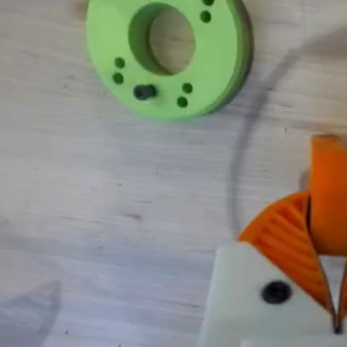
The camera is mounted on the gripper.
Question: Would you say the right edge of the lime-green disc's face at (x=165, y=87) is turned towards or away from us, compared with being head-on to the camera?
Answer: towards us

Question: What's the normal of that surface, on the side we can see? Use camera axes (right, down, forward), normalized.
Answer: x=-0.41, y=0.24, z=-0.88

